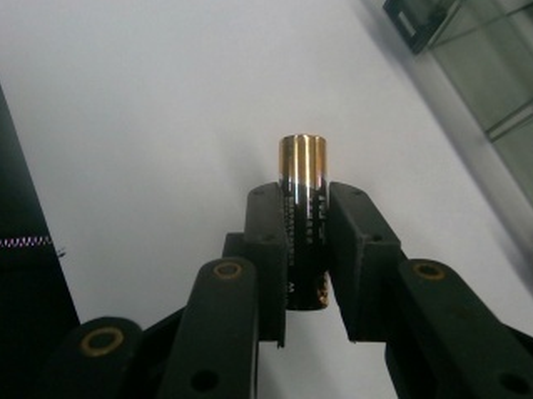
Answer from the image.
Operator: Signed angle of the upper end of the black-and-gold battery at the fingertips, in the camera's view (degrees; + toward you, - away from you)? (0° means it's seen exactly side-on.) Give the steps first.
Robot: Ends: upper (306, 135); lower (308, 309)
Axis, lower to upper (right, down, forward): [-0.01, -1.00, 0.07]
Result: 0
